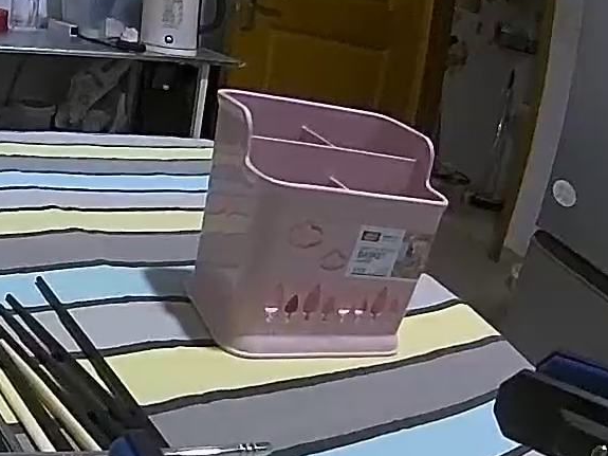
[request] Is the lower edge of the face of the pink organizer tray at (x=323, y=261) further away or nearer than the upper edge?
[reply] further away
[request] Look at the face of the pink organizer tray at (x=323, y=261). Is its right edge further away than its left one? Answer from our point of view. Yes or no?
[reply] yes
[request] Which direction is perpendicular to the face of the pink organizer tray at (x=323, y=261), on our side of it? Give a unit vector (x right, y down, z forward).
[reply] x=0.43, y=0.43, z=-0.79
